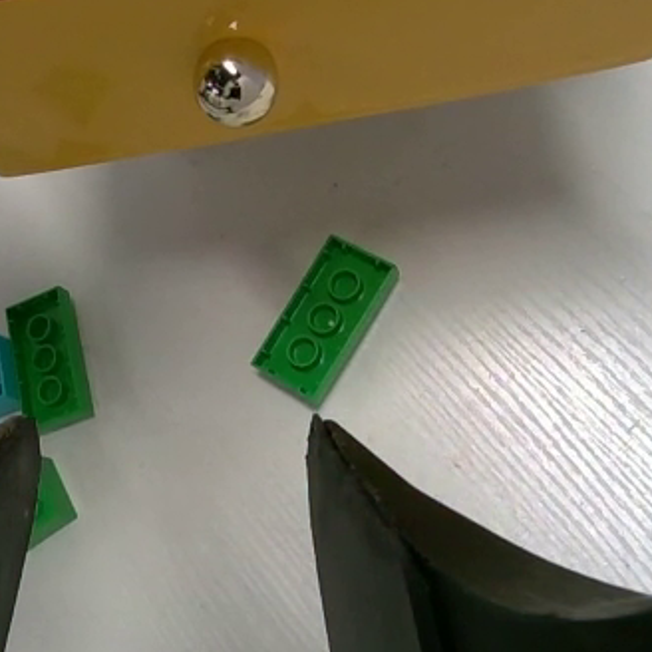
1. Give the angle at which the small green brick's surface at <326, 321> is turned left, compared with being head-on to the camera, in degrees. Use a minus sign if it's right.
17
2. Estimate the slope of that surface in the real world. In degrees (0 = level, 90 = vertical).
3 degrees.
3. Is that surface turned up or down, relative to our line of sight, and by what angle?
Up by 19 degrees.
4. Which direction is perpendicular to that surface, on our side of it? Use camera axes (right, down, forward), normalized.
x=-0.28, y=-0.30, z=-0.91
